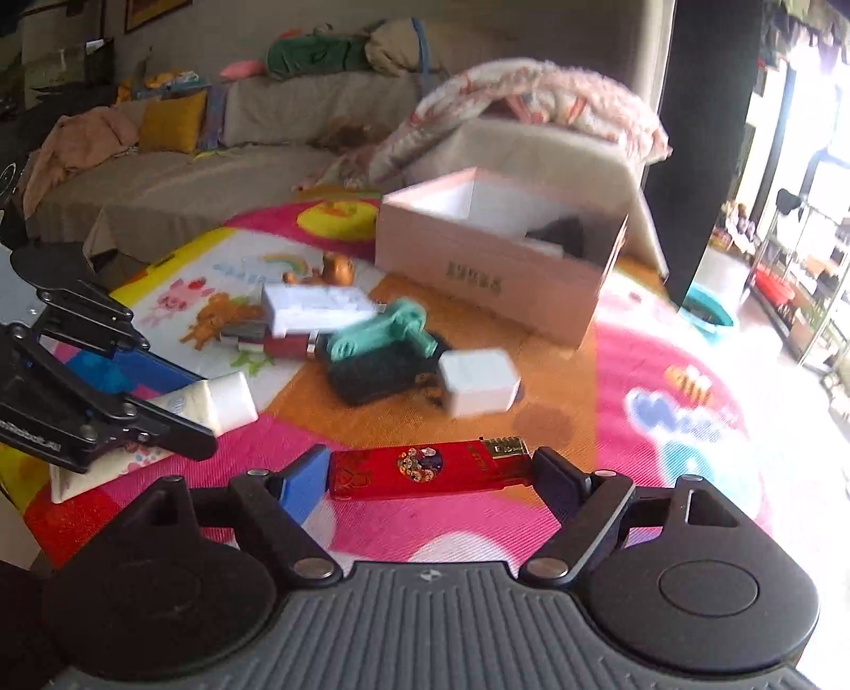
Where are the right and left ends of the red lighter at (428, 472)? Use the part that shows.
(531, 459) and (325, 479)
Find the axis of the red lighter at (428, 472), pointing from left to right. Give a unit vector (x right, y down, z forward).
[0.99, -0.07, 0.09]
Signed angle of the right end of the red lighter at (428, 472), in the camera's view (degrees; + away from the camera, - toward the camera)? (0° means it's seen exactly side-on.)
5
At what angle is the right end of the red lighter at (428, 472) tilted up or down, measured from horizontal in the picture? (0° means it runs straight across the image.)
5 deg up
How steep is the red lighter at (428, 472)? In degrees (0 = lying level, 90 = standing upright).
5 deg
